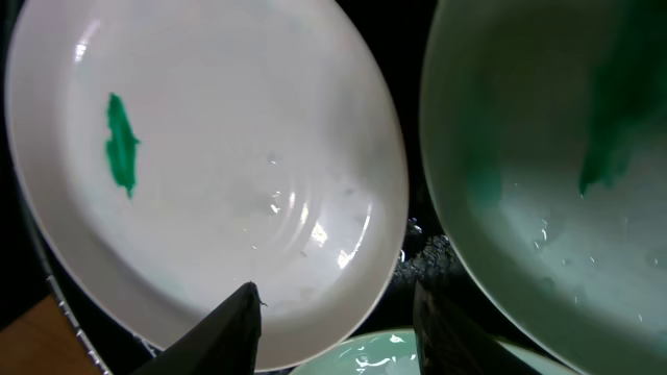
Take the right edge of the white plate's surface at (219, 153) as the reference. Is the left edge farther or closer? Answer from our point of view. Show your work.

Normal (right, down, forward): [-0.29, 0.28, -0.91]
Result: Farther.

